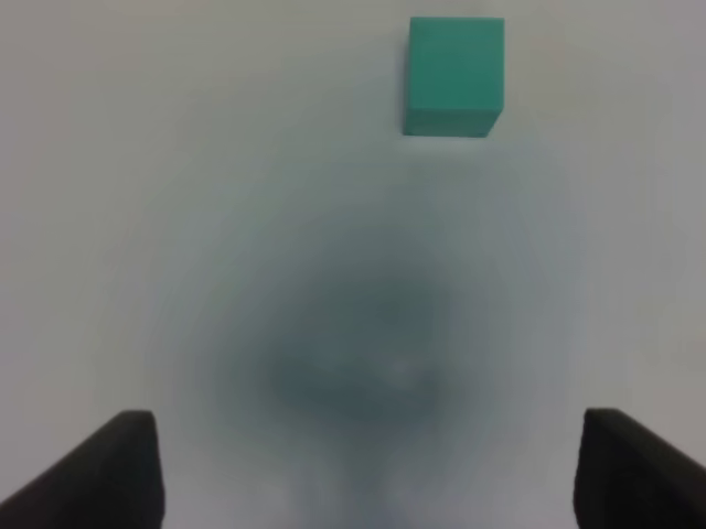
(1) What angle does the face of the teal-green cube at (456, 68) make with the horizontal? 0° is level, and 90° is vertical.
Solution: 1°
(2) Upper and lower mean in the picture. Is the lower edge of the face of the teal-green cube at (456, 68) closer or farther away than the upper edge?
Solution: closer
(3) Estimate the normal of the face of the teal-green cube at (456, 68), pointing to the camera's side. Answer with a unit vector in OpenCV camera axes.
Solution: [-0.04, -0.15, -0.99]
